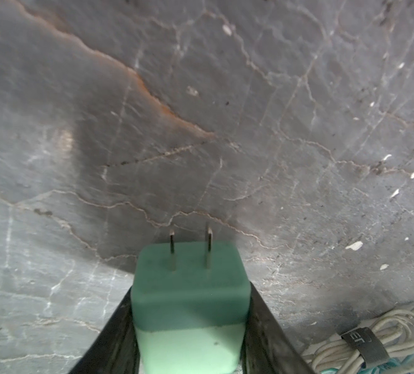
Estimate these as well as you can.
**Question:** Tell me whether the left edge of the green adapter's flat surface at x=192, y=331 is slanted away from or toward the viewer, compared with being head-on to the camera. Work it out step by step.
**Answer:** Normal (right, down, forward): x=0.16, y=0.41, z=-0.90
Result: Toward the viewer

